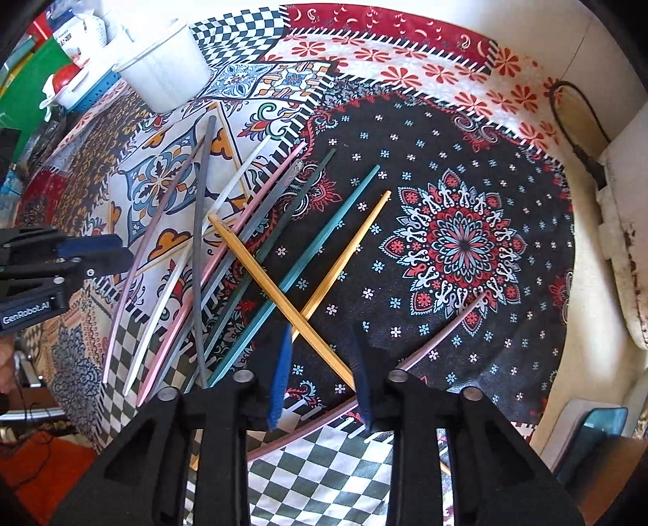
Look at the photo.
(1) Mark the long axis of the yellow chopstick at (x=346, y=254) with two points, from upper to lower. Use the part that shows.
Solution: (x=389, y=190) and (x=303, y=317)
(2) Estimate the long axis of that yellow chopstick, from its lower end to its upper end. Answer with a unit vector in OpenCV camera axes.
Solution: (0.57, -0.81, 0.16)
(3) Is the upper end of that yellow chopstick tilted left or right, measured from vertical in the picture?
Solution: Right.
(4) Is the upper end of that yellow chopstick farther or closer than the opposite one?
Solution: Farther.
